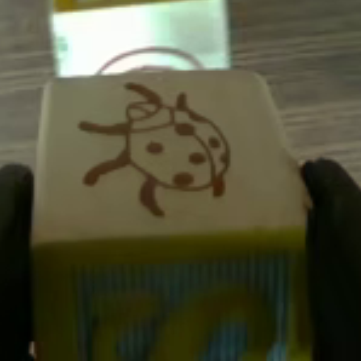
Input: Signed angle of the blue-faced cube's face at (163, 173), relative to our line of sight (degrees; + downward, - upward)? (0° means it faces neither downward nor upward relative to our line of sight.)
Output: -50
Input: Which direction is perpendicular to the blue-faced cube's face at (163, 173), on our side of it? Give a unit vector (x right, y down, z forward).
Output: [0.00, -0.76, -0.64]
